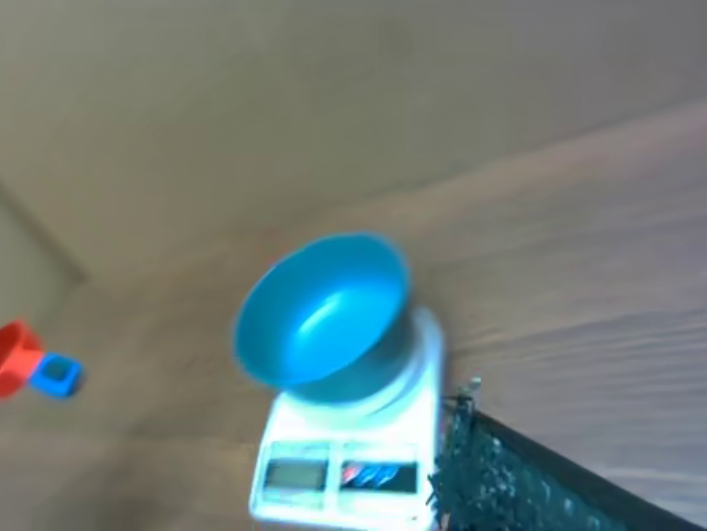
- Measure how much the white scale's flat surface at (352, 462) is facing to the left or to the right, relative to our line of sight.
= To the left by 28 degrees
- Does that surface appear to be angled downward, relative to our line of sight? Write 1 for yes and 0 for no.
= 0
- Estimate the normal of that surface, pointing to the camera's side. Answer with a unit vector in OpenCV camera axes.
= [-0.45, -0.60, -0.66]
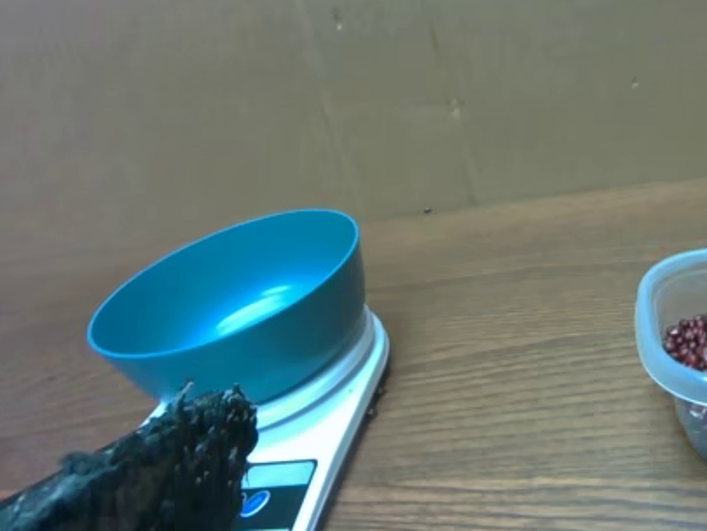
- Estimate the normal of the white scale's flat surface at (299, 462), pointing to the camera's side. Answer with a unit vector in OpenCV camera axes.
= [-0.33, -0.80, -0.50]
